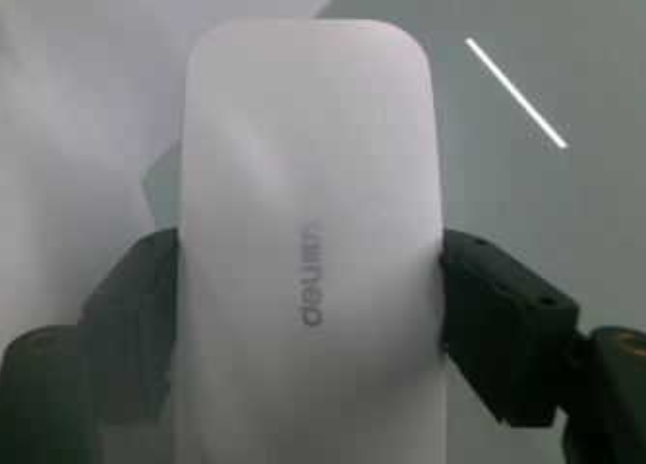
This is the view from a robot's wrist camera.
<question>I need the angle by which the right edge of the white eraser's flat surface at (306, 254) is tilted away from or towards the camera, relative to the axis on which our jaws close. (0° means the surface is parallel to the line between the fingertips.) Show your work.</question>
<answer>Normal (right, down, forward): x=0.09, y=-0.33, z=-0.94
Line between the fingertips: x=0.99, y=0.01, z=0.13
Result: Towards the camera by 2 degrees</answer>
